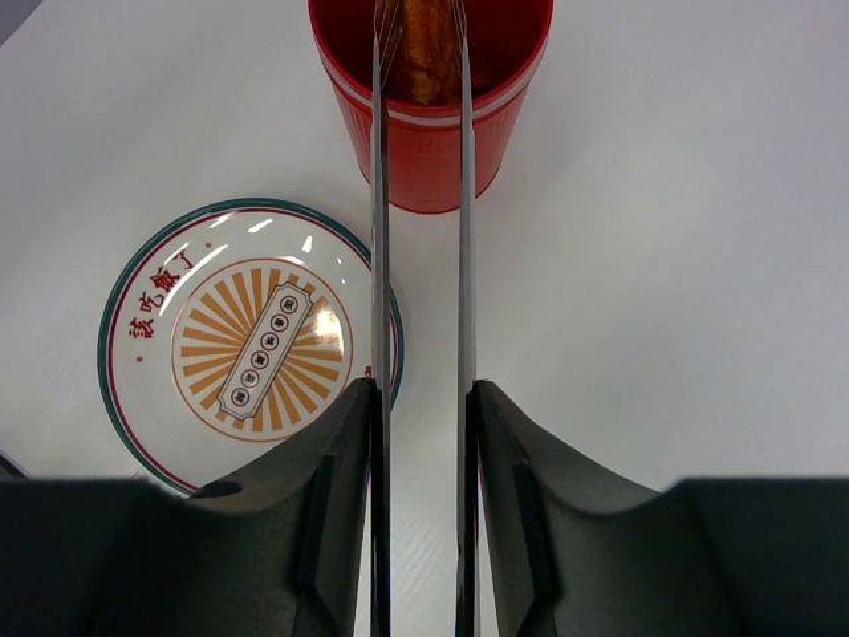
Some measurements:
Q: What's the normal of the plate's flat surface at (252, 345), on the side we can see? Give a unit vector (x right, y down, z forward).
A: x=0.00, y=-0.09, z=-1.00
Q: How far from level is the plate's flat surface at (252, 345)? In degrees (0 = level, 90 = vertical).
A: 1 degree
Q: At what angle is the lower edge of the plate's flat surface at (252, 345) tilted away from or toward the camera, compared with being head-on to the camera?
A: 2 degrees toward
